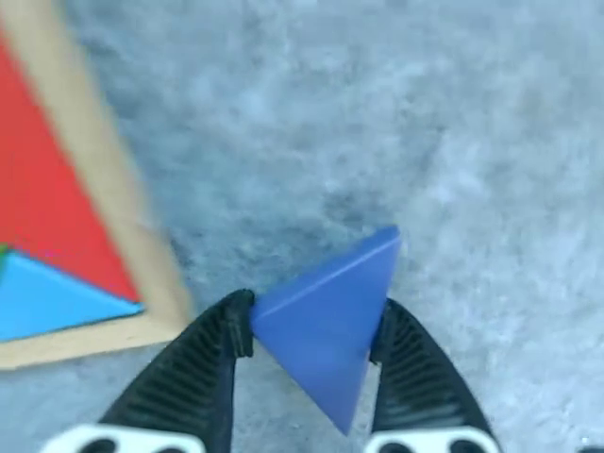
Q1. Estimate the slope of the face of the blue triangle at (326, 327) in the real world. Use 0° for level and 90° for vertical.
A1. 5 degrees

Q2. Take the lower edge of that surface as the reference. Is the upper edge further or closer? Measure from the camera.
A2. closer

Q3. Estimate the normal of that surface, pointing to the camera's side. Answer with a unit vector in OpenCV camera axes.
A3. [0.04, 0.44, -0.90]

